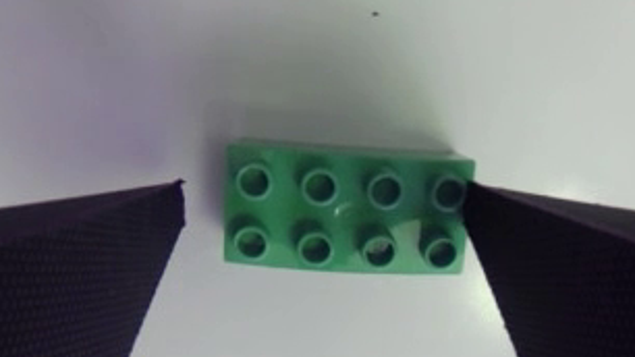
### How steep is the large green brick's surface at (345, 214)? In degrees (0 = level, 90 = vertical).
1 degree

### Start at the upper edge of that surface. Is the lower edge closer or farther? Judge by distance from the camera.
farther

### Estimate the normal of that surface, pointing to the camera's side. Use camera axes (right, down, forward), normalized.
x=-0.03, y=0.19, z=-0.98

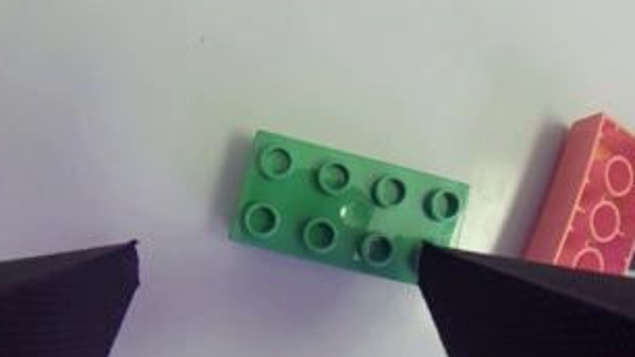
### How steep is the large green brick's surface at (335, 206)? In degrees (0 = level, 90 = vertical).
1 degree

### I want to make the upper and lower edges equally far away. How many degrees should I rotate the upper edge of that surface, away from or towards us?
0 degrees

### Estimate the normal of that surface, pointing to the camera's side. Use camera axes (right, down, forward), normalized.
x=0.05, y=-0.06, z=-1.00

